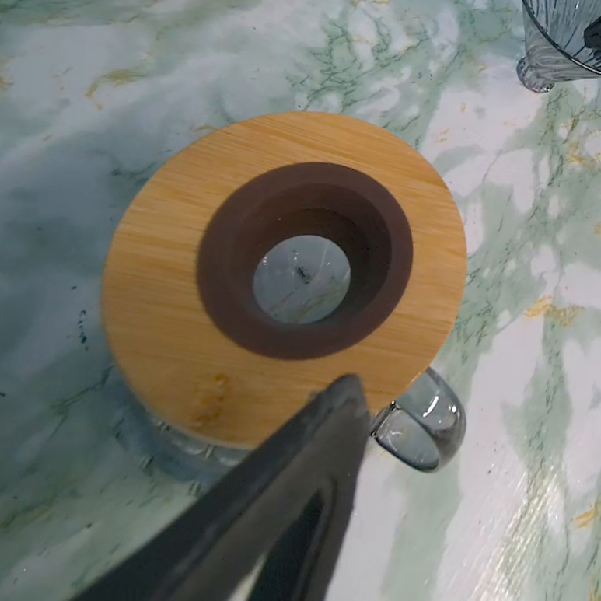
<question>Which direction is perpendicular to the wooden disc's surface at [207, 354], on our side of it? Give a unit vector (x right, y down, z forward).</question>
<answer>[0.11, -0.25, -0.96]</answer>
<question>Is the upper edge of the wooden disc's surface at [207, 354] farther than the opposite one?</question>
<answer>yes</answer>
